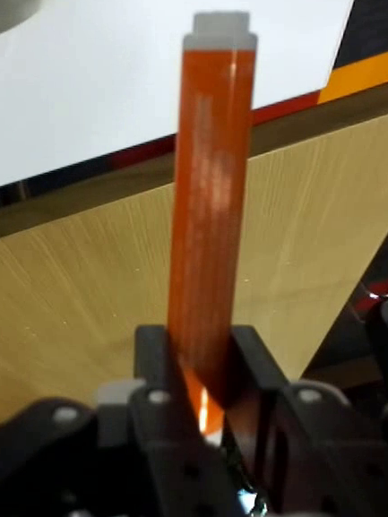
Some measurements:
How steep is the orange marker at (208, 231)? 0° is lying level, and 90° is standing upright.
46 degrees

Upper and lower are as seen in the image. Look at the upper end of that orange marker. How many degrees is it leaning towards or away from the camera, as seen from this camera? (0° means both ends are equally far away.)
18 degrees towards

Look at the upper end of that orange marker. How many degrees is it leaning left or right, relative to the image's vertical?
3 degrees right

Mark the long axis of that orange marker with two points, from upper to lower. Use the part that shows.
(220, 13) and (198, 434)

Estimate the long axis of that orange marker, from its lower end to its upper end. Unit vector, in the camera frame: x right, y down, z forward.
x=0.04, y=-0.95, z=-0.31

